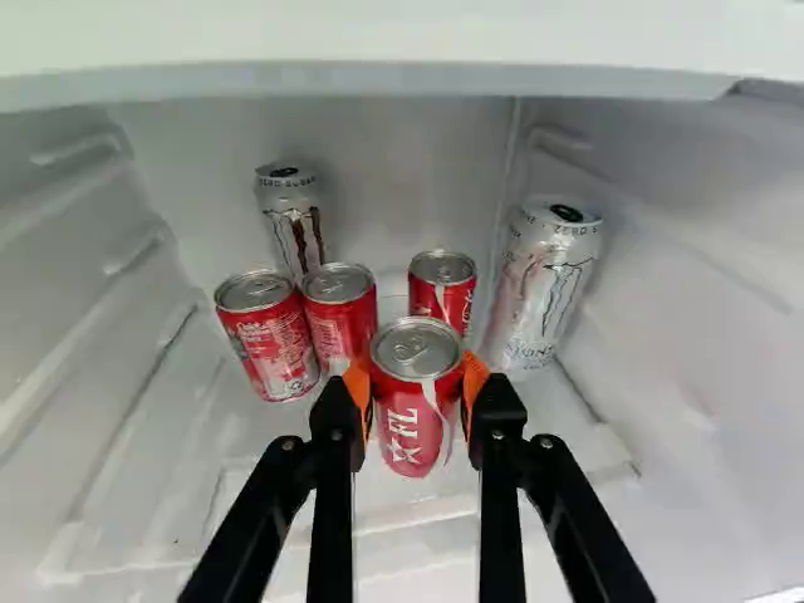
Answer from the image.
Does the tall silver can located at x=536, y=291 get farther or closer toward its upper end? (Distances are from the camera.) Closer.
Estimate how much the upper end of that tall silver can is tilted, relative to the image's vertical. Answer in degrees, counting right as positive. 16
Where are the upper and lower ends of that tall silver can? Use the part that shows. x=564, y=196 and x=510, y=378
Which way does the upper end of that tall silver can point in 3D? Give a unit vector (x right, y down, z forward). x=0.00, y=-0.85, z=-0.53
